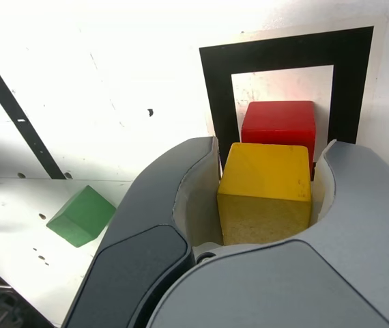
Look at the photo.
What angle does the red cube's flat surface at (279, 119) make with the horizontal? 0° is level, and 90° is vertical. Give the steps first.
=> Normal (right, down, forward): [-0.16, -0.82, -0.56]
Up: [-0.28, 0.59, -0.76]
Result: 89 degrees
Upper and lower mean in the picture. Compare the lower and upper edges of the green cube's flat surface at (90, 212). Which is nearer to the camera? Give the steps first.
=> Normal (right, down, forward): [0.69, -0.39, -0.61]
Result: Lower
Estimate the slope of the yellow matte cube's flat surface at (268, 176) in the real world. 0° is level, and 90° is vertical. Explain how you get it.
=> Normal (right, down, forward): [-0.18, -0.75, -0.64]
Up: [-0.28, 0.59, -0.76]
Result: 85 degrees
